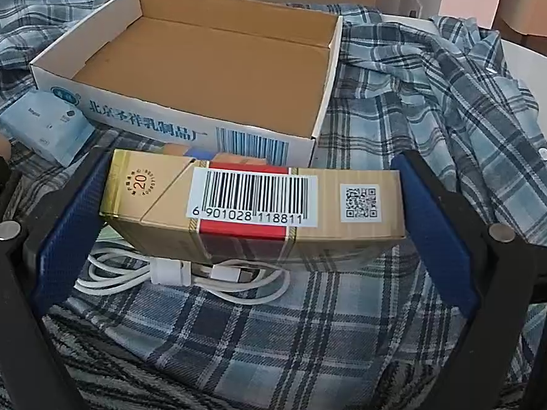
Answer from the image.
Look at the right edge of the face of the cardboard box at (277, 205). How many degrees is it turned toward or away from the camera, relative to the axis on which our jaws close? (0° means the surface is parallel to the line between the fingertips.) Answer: away by 1 deg
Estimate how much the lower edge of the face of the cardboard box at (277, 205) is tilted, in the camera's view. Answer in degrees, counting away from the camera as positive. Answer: -20
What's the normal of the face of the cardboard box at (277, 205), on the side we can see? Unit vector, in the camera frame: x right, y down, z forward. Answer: x=0.08, y=-0.35, z=-0.93
